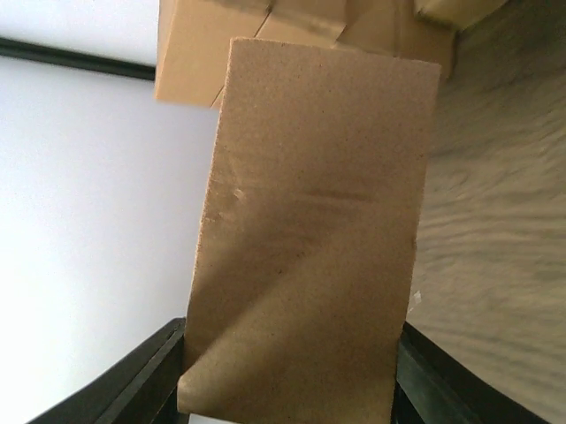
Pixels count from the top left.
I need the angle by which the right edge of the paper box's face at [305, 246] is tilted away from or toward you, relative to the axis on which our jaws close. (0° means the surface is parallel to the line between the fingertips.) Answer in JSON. {"direction": "toward", "degrees": 1}
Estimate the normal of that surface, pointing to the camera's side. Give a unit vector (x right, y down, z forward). [-0.03, -0.05, -1.00]
